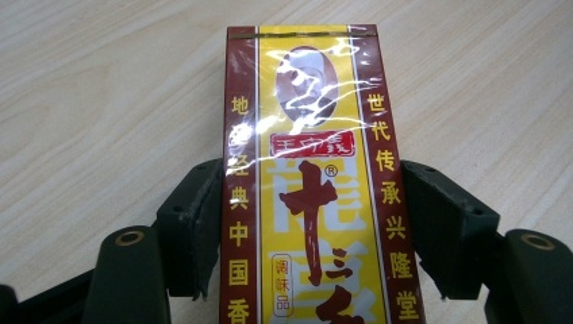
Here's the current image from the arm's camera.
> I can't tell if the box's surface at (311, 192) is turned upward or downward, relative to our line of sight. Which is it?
up
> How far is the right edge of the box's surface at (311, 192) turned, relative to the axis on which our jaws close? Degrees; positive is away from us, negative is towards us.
1
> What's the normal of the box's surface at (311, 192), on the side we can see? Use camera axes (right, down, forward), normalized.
[0.02, -0.30, -0.95]
